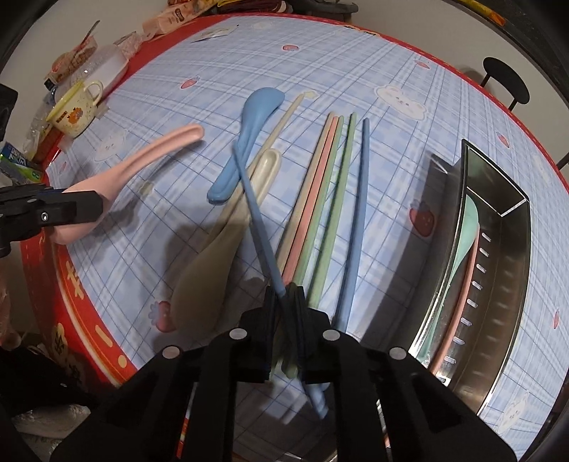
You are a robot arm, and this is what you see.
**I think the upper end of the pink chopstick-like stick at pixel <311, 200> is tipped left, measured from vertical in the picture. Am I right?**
no

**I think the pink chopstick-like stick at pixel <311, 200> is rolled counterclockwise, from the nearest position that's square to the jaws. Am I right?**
no

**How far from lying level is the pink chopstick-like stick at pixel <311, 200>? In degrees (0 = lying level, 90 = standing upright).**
0°

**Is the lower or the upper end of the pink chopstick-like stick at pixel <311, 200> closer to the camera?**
lower

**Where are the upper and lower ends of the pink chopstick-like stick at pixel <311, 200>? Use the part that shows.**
<336, 116> and <284, 284>

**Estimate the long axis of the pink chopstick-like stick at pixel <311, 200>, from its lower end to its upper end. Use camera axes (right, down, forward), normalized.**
x=0.31, y=-0.90, z=0.30

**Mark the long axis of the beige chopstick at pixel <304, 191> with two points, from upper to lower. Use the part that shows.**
<331, 112> and <276, 271>

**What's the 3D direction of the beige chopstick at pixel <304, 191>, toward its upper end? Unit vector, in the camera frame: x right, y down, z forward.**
x=0.32, y=-0.90, z=0.29

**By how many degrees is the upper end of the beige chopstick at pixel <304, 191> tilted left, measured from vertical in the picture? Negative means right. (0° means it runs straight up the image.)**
-19

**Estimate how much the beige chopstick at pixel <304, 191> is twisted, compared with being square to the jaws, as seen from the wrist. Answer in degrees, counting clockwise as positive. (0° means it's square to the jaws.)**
22

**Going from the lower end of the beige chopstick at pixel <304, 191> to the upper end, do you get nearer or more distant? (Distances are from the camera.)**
more distant

